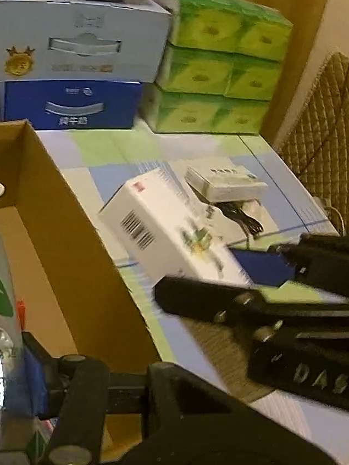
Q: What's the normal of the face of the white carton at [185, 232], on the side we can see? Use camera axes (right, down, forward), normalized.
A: [0.63, -0.54, -0.56]
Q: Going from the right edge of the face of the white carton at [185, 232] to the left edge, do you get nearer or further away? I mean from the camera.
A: nearer
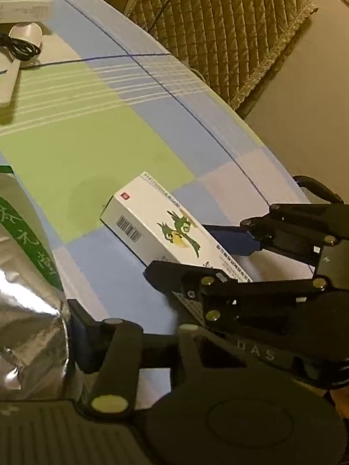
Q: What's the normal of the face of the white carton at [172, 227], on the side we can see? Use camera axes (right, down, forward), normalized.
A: [0.49, -0.50, -0.71]
